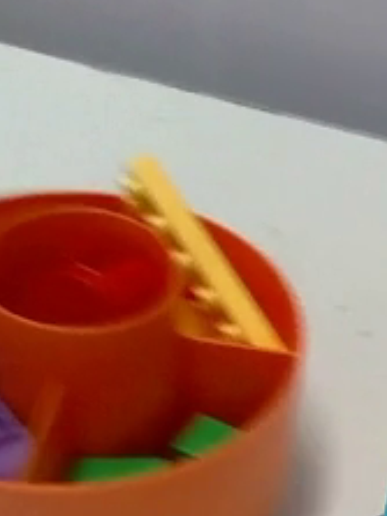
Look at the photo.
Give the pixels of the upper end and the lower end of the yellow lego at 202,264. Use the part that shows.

129,163 and 270,357

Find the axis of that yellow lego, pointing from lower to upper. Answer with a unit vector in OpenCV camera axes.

(-0.52, -0.77, 0.37)

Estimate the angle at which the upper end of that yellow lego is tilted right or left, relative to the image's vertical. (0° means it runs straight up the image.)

left by 36 degrees

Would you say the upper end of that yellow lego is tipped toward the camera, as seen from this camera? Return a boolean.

false

